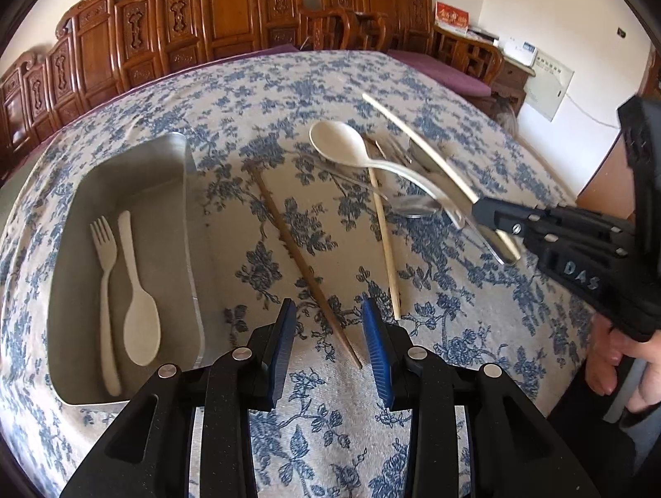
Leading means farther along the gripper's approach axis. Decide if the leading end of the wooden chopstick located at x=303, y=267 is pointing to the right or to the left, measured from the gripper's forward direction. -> Left
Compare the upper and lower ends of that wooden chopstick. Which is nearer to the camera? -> Lower
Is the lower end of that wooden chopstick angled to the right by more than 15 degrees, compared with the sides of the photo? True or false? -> True
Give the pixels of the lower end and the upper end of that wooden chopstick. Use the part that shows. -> x=360, y=368 and x=250, y=164
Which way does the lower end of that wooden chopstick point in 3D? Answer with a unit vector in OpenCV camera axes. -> x=0.47, y=0.75, z=-0.46
